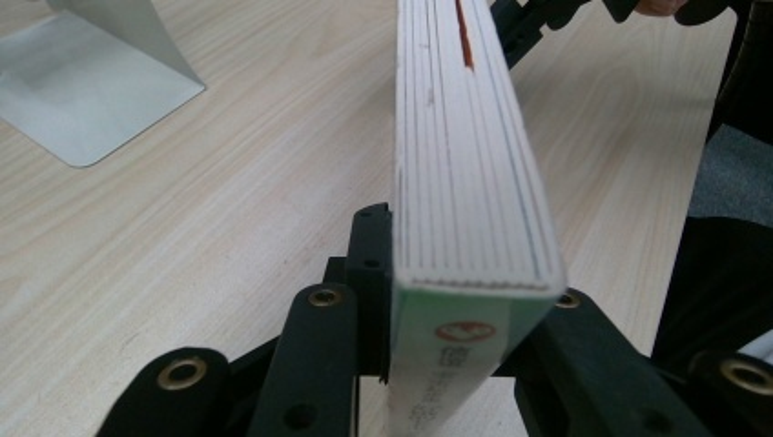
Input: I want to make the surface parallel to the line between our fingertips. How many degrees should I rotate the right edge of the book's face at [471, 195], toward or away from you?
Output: Turn it 3° toward me.
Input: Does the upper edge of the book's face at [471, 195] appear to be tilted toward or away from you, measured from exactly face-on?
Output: Away from me.
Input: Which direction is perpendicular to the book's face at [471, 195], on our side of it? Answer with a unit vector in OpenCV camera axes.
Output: [0.05, -0.57, -0.82]
